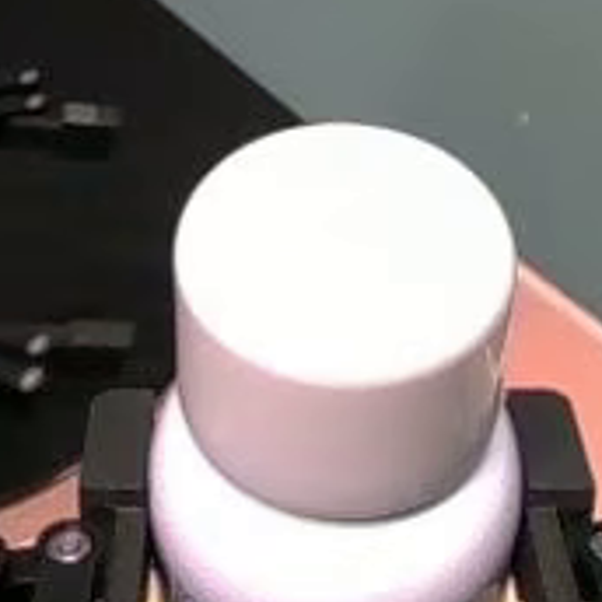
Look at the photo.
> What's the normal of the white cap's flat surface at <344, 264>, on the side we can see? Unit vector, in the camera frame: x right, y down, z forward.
[0.00, -0.64, -0.77]
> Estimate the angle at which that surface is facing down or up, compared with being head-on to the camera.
41° up
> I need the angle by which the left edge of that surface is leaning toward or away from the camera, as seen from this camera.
1° toward the camera
